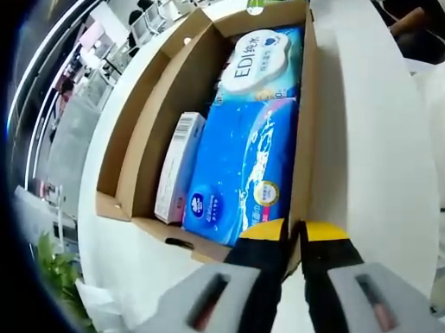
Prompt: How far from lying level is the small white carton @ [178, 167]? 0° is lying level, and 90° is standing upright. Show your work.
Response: Ends: upper [194, 112]; lower [168, 224]
Axis, lower to upper (right, down, forward): [0.21, -0.96, 0.17]
Up: [-0.55, -0.29, -0.78]
Result: 2 degrees

